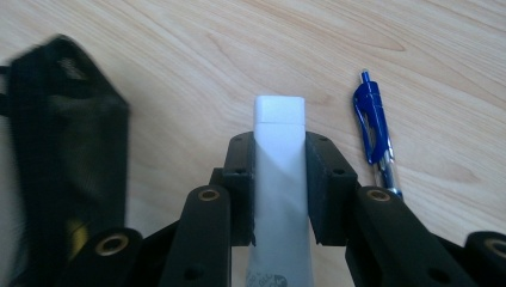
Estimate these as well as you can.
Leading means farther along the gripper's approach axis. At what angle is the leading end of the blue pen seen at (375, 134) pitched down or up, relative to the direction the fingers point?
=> 57 degrees up.
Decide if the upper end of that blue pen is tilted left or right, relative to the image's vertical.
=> Left.
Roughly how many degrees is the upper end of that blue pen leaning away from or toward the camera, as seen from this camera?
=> 15 degrees away from the camera.
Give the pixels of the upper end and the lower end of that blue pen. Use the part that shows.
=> (361, 71) and (390, 199)
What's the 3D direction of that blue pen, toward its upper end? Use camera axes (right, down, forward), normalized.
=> x=-0.09, y=-0.96, z=0.28
